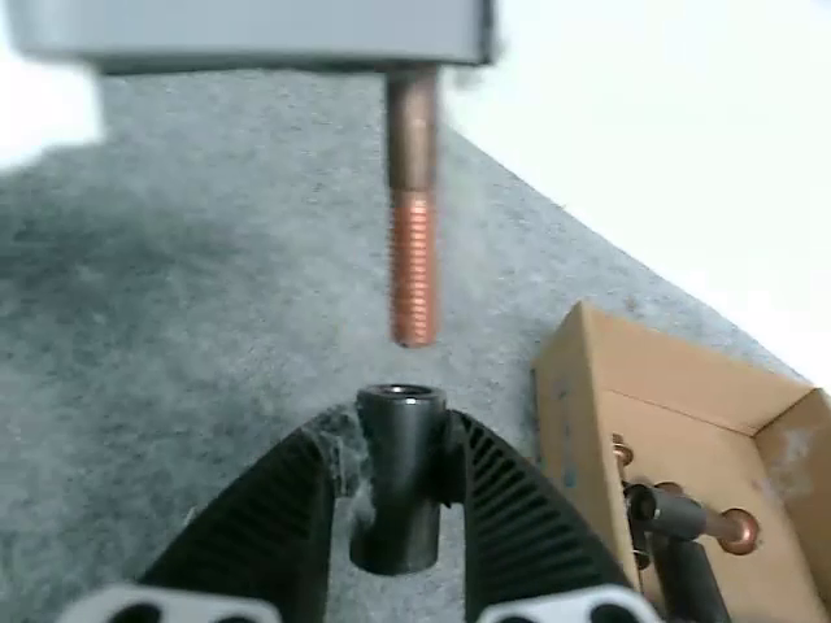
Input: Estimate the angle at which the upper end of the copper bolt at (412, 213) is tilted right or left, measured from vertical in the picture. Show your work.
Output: Ends: upper (410, 68); lower (415, 347)
Result: 1° left
